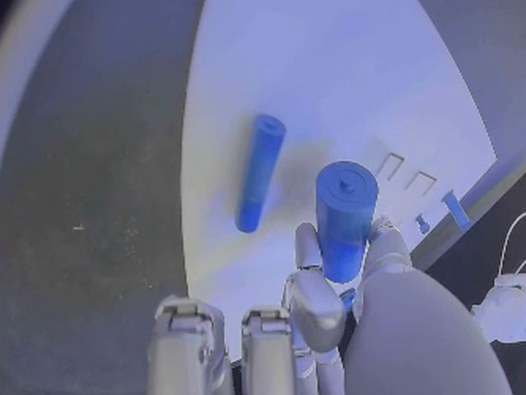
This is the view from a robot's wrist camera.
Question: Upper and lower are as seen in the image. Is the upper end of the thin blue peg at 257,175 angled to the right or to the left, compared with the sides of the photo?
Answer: Right.

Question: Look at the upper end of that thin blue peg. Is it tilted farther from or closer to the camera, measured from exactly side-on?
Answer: Closer.

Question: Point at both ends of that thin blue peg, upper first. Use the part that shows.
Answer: 273,117 and 245,233

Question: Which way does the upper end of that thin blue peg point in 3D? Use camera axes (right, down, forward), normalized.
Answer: [0.23, -0.74, -0.63]

